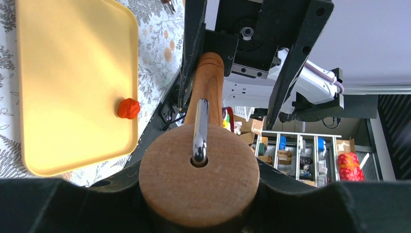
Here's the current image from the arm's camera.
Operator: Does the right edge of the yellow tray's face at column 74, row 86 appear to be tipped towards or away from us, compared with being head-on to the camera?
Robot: away from us
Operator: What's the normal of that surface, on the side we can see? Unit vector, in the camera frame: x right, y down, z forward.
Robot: [0.92, 0.03, -0.38]
